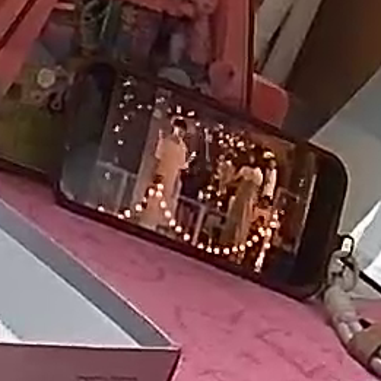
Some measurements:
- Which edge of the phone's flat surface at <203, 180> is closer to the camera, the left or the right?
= the left edge
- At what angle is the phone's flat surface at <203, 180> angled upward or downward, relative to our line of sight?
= 5 degrees upward
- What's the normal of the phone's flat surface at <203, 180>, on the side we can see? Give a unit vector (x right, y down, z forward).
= x=0.36, y=-0.07, z=-0.93
